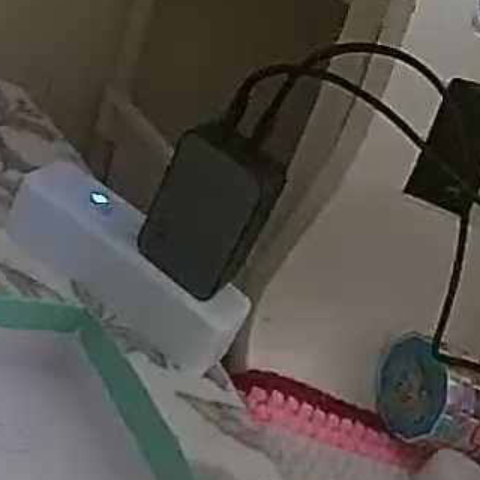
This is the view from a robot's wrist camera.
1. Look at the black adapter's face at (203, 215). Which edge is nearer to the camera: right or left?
The right edge
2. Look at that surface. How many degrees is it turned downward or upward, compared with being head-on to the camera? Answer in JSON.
{"direction": "down", "degrees": 15}
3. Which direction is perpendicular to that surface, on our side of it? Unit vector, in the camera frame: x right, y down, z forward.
[-0.30, 0.27, -0.92]
